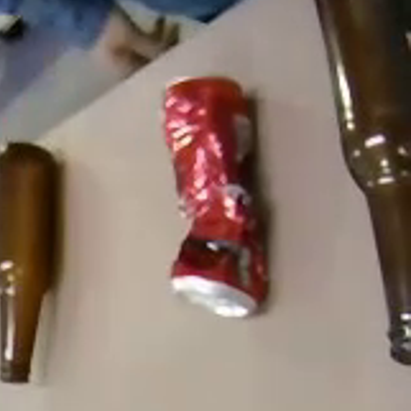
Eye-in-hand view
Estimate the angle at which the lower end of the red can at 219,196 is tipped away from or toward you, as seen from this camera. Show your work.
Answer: Ends: lower 228,315; upper 202,78
Axis, upper to lower (right, down, forward): [0.06, 0.91, -0.42]
Result: toward me by 25°
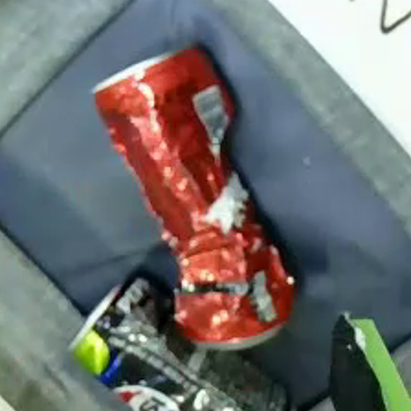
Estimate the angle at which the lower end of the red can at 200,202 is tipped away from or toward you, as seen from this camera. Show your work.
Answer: Ends: lower 251,344; upper 148,60
Axis, upper to lower (right, down, forward): [0.33, 0.92, 0.23]
Result: away from me by 13°
